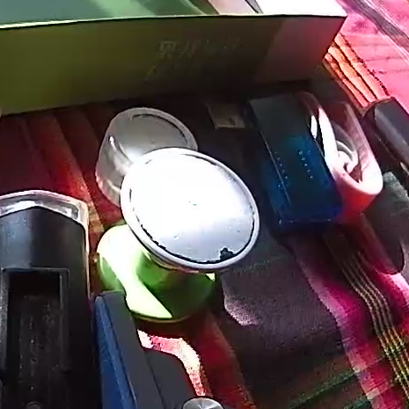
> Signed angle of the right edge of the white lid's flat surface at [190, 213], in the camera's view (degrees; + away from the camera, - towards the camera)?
22
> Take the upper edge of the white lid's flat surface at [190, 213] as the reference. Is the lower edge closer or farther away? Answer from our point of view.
closer
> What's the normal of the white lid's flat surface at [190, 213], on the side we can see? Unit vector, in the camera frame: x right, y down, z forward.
[0.33, -0.57, -0.75]
